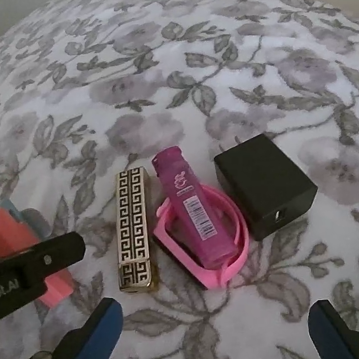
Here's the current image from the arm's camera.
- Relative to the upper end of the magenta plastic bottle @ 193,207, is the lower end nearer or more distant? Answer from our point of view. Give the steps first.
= Ends: lower 222,265; upper 163,149
Axis, upper to lower (right, down, forward): x=0.37, y=0.72, z=-0.59
Result: nearer
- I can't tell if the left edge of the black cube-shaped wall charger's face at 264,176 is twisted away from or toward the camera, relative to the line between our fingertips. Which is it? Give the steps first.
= Normal (right, down, forward): x=-0.24, y=-0.57, z=-0.78
Line between the fingertips: x=0.99, y=-0.01, z=-0.12
Result: away
